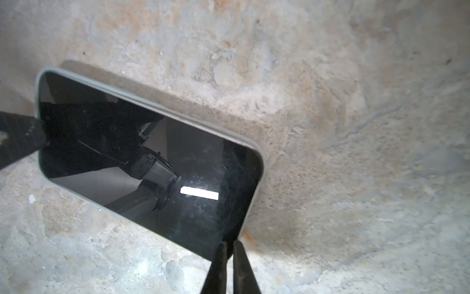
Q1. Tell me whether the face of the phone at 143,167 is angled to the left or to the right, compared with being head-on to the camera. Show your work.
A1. Normal (right, down, forward): x=-0.11, y=0.16, z=-0.98
Result: Left.

